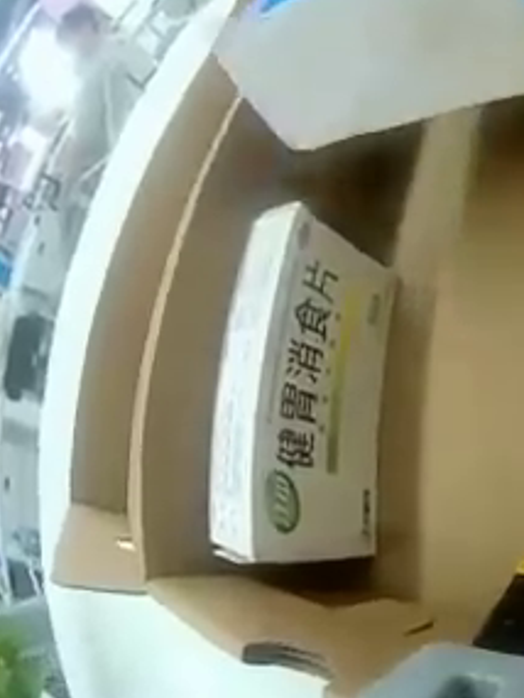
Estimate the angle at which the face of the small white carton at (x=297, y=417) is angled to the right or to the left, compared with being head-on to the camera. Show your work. Normal (right, down, forward): [0.58, -0.05, -0.81]
Result: 39 degrees right.
